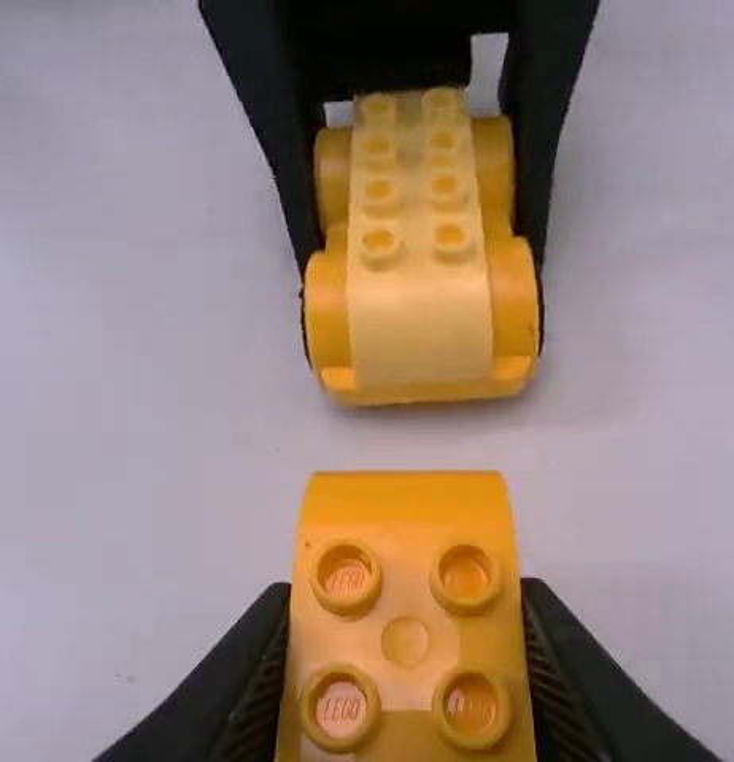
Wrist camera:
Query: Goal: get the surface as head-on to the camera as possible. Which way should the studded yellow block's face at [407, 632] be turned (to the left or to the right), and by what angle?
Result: turn it 1 degree to the right
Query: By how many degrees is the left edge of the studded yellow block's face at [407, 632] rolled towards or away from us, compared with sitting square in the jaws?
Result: 0 degrees
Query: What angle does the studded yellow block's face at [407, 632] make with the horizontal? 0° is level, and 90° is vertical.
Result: 6 degrees
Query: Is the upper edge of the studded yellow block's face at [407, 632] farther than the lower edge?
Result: yes
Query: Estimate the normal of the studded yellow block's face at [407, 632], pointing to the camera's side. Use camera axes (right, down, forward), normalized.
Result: x=-0.07, y=-0.53, z=-0.84
